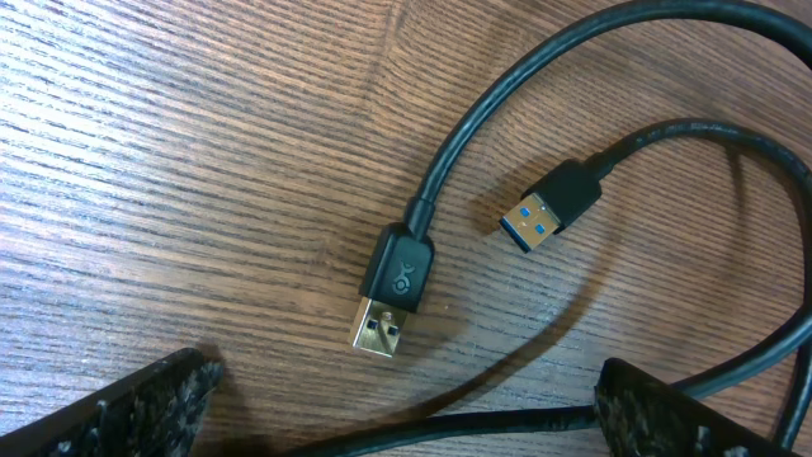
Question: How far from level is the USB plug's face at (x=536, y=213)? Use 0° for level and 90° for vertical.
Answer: 12°.

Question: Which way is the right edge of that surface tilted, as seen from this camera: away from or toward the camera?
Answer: Away.

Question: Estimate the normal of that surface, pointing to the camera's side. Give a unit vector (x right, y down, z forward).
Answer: (0.15, -0.08, -0.99)

